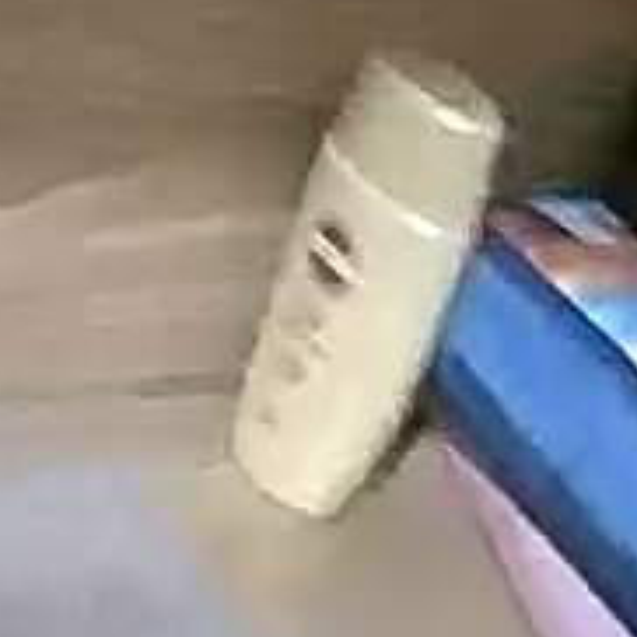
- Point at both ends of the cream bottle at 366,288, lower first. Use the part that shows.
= 288,514 and 437,61
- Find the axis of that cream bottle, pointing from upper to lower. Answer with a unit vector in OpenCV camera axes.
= x=-0.29, y=0.85, z=0.44
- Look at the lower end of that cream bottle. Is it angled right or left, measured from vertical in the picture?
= Left
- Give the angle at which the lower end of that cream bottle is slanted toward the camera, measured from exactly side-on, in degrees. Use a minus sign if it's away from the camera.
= -26
